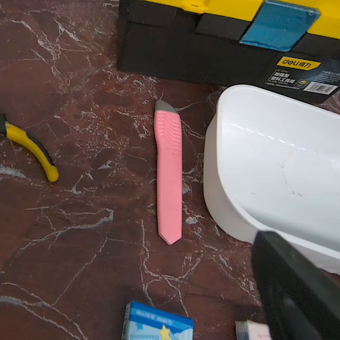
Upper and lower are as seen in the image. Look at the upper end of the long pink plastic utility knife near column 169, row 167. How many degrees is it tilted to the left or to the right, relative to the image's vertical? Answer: 2 deg to the left
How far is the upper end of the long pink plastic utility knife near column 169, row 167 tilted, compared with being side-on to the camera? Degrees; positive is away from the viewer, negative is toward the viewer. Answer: 23
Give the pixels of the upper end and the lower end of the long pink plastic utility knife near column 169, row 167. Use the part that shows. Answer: column 167, row 99 and column 171, row 244
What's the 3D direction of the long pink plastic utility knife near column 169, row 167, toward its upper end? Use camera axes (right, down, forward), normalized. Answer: (-0.01, -0.93, 0.37)
